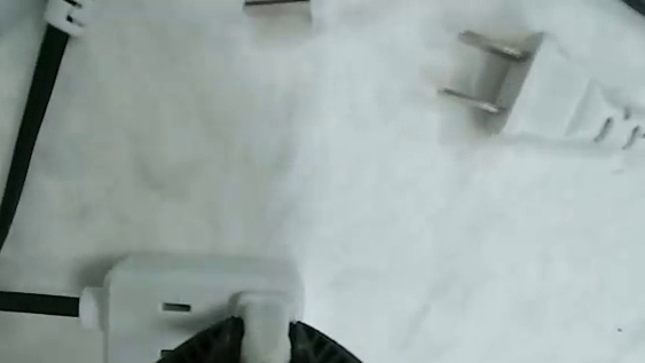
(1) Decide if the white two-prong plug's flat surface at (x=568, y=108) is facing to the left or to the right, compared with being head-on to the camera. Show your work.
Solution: Normal (right, down, forward): x=0.10, y=0.26, z=-0.96
Result: To the right
